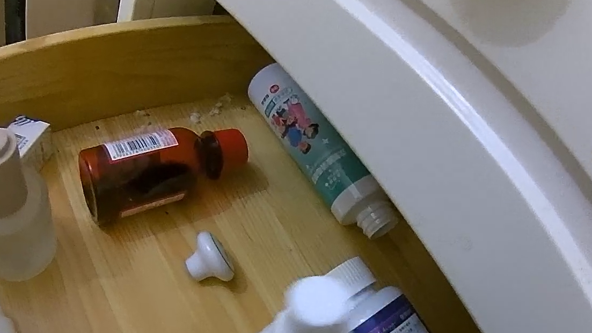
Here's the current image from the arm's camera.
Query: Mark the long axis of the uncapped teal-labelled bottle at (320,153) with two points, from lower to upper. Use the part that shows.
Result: (381,236) and (256,73)
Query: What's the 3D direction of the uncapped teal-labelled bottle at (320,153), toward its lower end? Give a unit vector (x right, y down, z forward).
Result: x=0.53, y=0.74, z=-0.42
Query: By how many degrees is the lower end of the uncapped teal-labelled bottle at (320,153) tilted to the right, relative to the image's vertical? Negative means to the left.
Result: 38
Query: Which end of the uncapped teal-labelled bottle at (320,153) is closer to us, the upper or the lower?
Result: Lower
